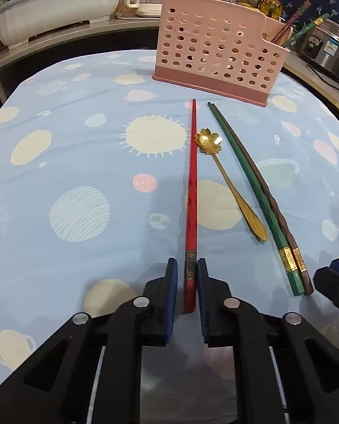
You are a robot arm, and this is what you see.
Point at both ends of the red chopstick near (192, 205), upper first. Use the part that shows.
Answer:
(194, 98) and (189, 313)
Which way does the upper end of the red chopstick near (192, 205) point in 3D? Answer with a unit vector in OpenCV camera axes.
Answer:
x=0.08, y=-0.86, z=0.51
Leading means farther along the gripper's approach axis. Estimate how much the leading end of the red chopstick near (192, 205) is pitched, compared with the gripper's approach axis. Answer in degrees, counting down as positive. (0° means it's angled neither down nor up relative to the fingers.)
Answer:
-44
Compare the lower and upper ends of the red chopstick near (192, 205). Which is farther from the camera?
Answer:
upper
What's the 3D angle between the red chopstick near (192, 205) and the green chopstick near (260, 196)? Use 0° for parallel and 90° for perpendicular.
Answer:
16 degrees
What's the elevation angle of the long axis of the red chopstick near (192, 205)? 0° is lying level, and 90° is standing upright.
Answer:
1 degree
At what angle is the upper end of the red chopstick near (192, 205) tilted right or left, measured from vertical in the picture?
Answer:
1 degree right
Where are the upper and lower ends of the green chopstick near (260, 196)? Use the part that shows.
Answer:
(207, 102) and (299, 295)
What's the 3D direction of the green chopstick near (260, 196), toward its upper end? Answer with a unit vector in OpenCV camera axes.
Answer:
x=-0.19, y=-0.85, z=0.48
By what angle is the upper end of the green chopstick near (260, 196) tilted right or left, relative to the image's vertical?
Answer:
25 degrees left
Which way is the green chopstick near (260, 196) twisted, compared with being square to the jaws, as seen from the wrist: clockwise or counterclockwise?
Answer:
counterclockwise
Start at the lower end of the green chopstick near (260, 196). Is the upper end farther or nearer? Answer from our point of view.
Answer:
farther
